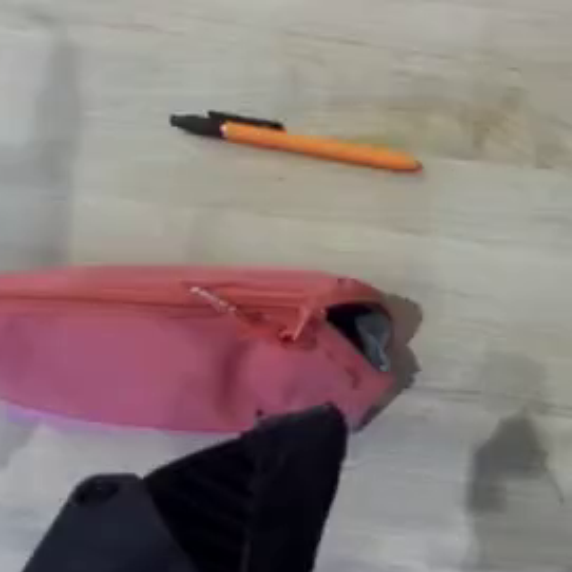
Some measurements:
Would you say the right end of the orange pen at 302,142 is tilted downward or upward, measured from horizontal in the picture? Downward
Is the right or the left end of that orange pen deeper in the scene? The left end
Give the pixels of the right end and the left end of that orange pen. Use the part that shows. 421,167 and 172,115
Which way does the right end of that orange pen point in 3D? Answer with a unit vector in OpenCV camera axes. x=0.91, y=0.20, z=-0.36
